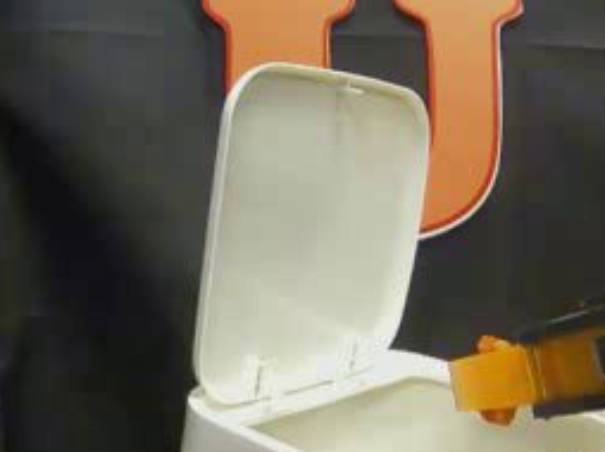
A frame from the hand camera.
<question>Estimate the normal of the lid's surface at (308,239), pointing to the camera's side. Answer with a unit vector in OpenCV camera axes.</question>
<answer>[0.78, 0.19, -0.60]</answer>
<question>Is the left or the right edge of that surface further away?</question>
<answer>Right.</answer>
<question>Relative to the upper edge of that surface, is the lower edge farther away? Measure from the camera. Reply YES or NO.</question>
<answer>YES</answer>
